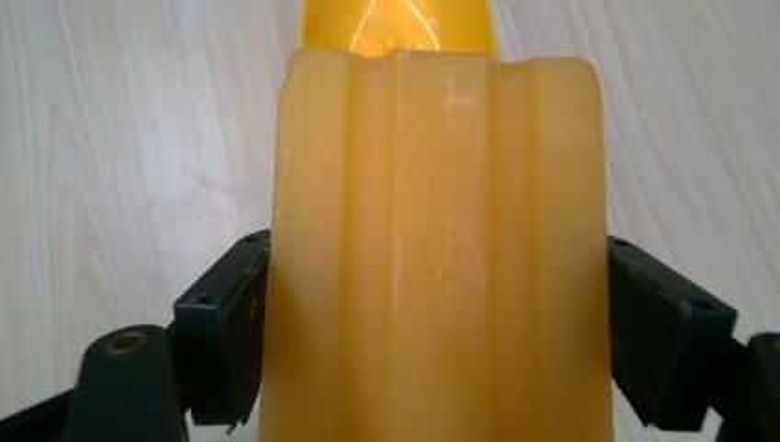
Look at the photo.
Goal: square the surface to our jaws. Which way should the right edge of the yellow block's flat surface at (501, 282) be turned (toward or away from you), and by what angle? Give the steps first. Normal (right, down, forward): (0.00, -0.11, -0.99)
Line between the fingertips: (1.00, 0.01, 0.01)
Result: 0°.
